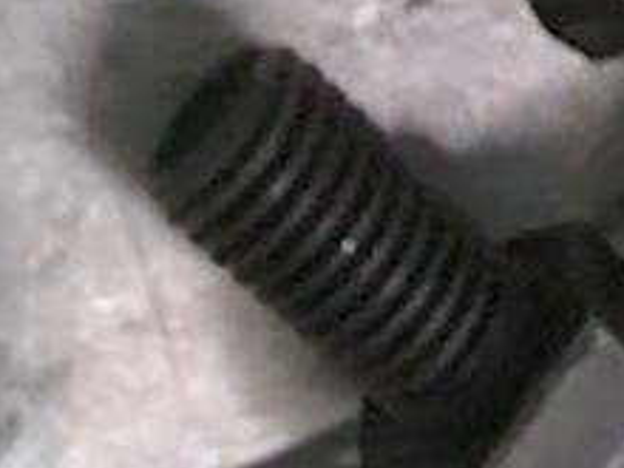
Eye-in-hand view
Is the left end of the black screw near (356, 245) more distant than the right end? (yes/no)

no

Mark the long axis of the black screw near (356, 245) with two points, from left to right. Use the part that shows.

(193, 95) and (515, 393)

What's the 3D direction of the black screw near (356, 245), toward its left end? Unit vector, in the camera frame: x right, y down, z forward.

x=-0.70, y=-0.61, z=-0.36

